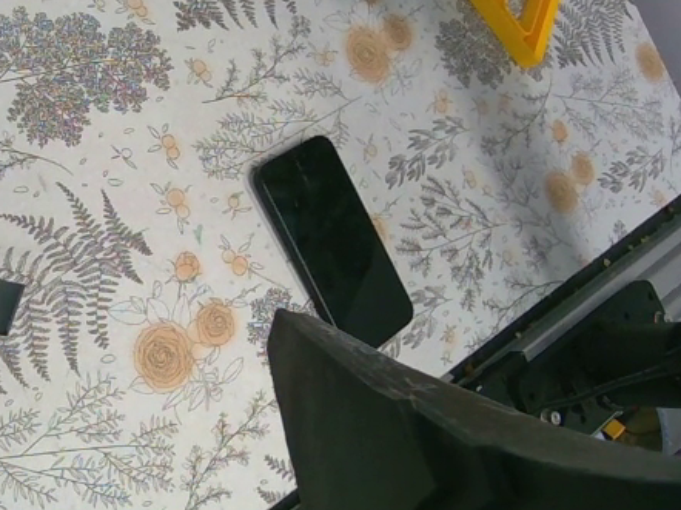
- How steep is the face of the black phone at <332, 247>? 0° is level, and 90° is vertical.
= 1 deg
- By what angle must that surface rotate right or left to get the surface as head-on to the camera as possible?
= turn it left by 41 deg
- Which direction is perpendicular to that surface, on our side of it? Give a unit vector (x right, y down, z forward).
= [0.66, -0.15, -0.74]
